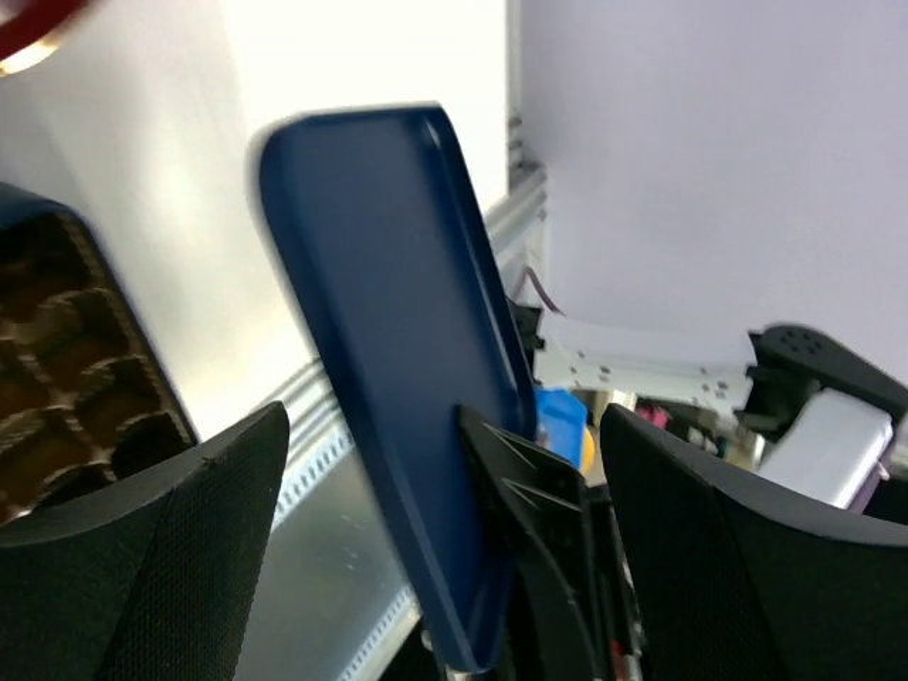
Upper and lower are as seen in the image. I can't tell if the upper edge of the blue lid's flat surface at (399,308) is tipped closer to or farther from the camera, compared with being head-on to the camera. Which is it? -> Farther from the camera.
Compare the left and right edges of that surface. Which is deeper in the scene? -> The right edge.
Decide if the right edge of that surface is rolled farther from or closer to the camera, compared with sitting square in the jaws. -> Farther from the camera.
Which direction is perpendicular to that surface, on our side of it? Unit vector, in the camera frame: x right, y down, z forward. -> [0.93, -0.20, -0.32]
